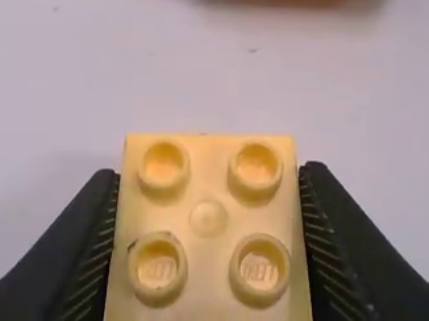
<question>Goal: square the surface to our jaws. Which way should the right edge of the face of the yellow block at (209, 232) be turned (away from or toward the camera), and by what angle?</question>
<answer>turn it toward the camera by 1°</answer>
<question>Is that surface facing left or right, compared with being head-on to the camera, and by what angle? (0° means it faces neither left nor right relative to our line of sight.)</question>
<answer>right by 1°</answer>
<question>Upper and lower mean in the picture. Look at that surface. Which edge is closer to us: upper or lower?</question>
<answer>lower</answer>
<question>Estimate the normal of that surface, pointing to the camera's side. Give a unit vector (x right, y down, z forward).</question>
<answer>[0.02, -0.40, -0.92]</answer>
